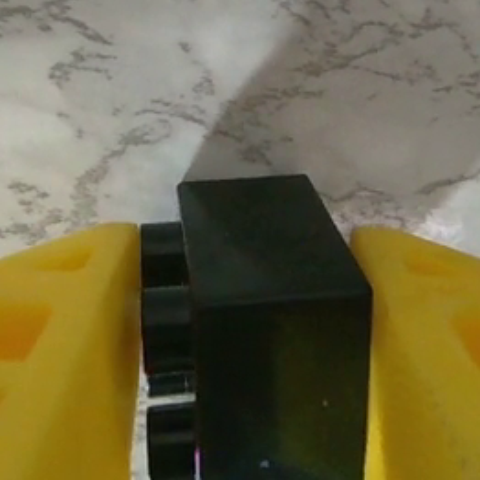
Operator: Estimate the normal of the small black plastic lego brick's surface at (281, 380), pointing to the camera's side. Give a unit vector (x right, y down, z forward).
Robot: x=0.08, y=0.48, z=-0.87
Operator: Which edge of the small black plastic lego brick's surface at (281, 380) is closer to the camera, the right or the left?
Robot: the left edge
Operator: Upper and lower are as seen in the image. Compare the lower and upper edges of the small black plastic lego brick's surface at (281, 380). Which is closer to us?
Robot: the upper edge
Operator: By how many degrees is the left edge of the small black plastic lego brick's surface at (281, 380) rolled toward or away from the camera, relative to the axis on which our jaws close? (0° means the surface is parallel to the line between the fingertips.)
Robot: toward the camera by 6 degrees
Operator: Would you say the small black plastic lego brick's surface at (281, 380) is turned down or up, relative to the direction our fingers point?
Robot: up
